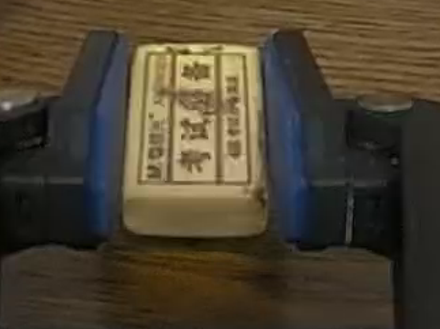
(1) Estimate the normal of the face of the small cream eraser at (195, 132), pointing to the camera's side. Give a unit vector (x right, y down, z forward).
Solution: (0.08, -0.48, -0.87)
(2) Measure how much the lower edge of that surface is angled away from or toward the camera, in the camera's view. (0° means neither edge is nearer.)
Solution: 30° toward
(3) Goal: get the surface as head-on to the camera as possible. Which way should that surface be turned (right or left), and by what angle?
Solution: turn it 4° left
